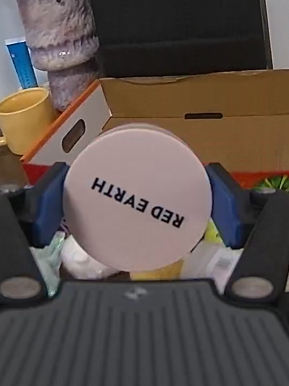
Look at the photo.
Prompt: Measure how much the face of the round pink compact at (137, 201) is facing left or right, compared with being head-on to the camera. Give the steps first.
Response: Normal (right, down, forward): [-0.10, 0.29, -0.95]
Result: 7° left

